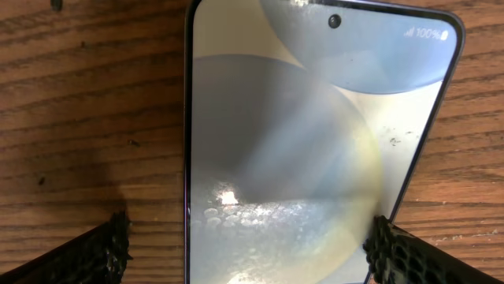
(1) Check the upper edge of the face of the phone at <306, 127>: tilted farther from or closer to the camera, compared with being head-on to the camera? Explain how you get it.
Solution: Normal (right, down, forward): (0.04, 0.36, -0.93)
Result: closer to the camera
